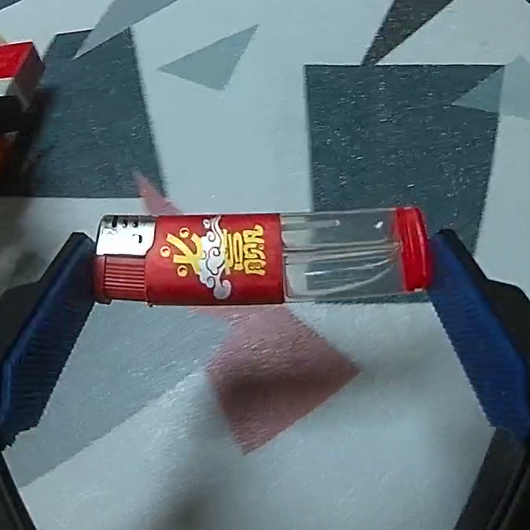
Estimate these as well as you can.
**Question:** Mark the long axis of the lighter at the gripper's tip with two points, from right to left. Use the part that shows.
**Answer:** 431,248 and 92,261

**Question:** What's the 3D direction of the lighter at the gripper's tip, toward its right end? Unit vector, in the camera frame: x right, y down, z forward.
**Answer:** x=1.00, y=-0.04, z=0.05

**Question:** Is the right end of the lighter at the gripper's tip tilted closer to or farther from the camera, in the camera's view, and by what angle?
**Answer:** farther by 3 degrees

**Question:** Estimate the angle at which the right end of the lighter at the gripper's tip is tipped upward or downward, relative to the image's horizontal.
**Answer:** up by 2 degrees

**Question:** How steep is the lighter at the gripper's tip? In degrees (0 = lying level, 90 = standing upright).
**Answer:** 7 degrees

